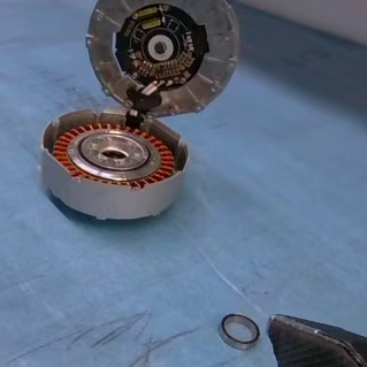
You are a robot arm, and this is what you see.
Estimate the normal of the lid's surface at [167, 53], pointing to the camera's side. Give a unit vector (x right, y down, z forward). x=0.04, y=0.36, z=-0.93
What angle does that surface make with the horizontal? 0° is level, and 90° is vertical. 78 deg.
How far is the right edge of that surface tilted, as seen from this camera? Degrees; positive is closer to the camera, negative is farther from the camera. -1
